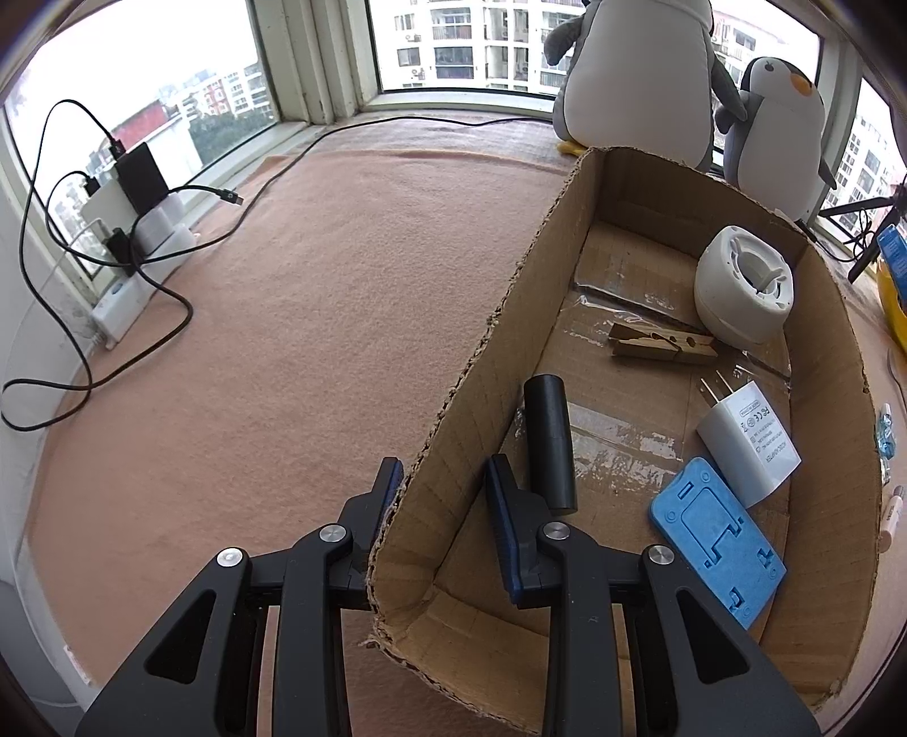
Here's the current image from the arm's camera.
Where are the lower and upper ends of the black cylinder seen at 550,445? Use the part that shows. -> 557,516 and 542,373
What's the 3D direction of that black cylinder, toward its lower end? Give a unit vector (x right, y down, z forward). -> x=0.01, y=0.87, z=-0.49
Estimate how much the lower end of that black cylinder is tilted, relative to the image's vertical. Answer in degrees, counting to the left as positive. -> -6
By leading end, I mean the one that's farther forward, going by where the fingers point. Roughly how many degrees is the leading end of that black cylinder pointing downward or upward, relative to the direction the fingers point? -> 47° up.
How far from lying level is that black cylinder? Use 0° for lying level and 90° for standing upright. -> 4°.
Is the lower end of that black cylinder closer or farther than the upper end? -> Closer.
